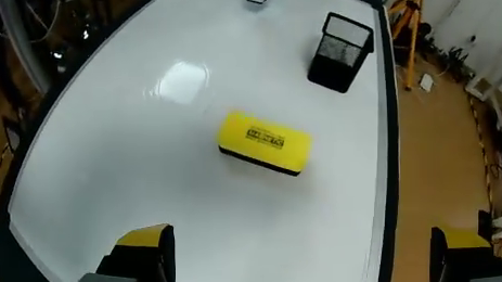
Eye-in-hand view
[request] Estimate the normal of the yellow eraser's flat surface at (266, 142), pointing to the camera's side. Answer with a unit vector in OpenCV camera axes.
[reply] x=-0.01, y=-0.42, z=-0.91
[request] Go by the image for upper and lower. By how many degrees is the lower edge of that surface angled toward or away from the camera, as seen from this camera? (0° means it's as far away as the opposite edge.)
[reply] Toward the camera by 24 deg.
